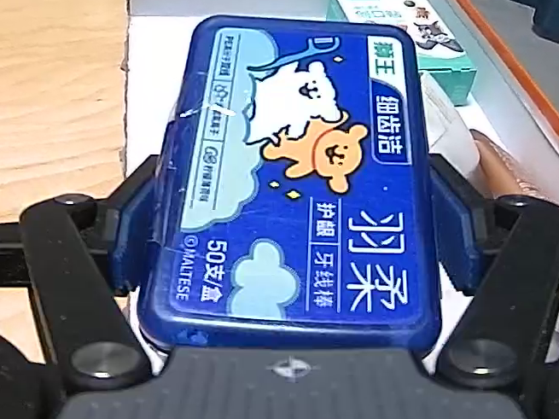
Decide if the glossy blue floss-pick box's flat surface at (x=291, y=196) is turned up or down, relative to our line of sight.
Up

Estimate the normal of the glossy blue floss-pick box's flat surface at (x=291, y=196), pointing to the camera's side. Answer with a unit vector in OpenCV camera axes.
(0.02, -0.50, -0.86)

